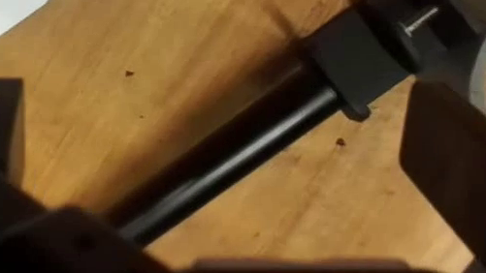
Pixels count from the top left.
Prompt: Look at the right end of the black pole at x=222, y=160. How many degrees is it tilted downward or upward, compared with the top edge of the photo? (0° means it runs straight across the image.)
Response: Up by 37 degrees

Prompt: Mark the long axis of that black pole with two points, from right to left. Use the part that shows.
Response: x=327, y=82 and x=119, y=236

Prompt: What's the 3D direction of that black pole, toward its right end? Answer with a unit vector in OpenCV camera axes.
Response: [0.80, -0.60, 0.03]

